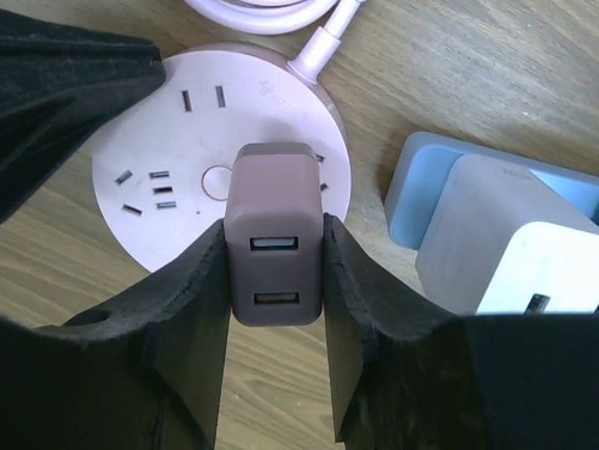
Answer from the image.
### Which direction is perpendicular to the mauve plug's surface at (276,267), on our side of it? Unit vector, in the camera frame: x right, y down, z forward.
[0.02, 0.41, -0.91]

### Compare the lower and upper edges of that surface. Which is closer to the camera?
the upper edge

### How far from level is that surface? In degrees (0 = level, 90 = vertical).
2°

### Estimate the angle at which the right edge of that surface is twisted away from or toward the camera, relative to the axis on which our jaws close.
away from the camera by 1°

